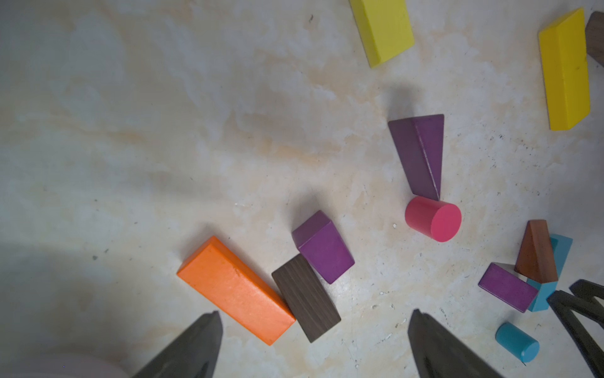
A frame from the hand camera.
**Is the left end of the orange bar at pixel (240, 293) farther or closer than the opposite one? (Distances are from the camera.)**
Closer.

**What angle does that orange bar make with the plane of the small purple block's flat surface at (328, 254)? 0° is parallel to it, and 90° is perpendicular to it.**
21°.

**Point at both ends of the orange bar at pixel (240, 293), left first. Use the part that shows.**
(193, 252) and (287, 335)

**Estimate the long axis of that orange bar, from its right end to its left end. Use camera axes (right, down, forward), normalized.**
(-0.59, -0.74, -0.31)

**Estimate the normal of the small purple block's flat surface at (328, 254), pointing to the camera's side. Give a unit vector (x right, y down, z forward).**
(0.42, 0.46, -0.78)

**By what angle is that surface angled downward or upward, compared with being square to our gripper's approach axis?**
7° downward.

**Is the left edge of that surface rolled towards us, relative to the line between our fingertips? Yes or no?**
Yes.

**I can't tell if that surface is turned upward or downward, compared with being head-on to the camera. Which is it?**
Downward.

